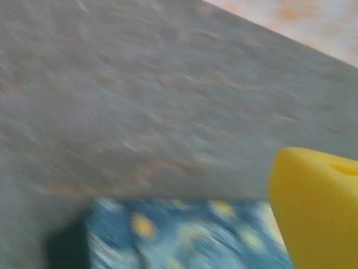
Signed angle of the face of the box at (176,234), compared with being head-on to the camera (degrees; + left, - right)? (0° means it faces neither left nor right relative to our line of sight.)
-36
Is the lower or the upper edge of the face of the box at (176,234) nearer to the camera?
lower
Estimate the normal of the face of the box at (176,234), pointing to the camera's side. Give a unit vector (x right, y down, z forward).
(0.58, -0.41, -0.71)
